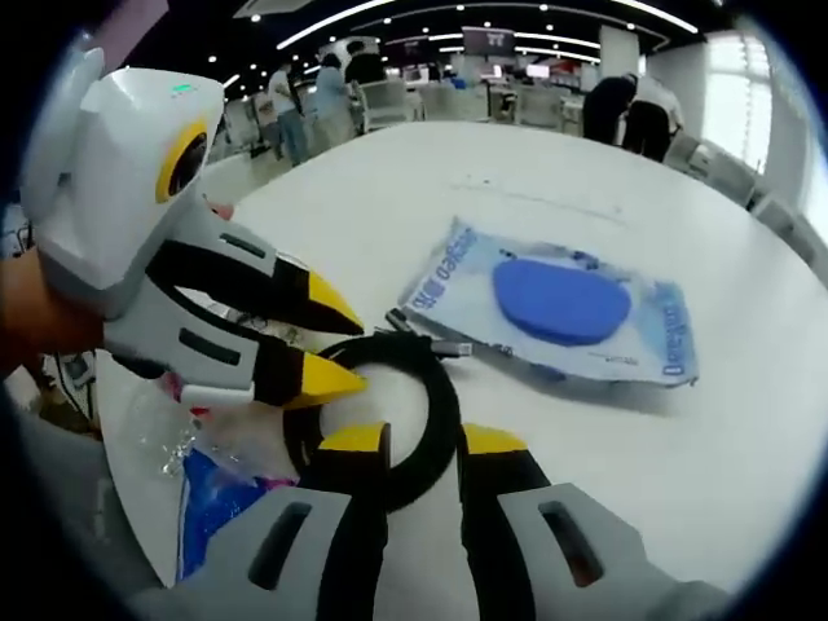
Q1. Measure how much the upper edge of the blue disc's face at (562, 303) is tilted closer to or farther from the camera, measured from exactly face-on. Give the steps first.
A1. Normal (right, down, forward): x=-0.19, y=-0.70, z=-0.69
Result: Farther by 47 degrees

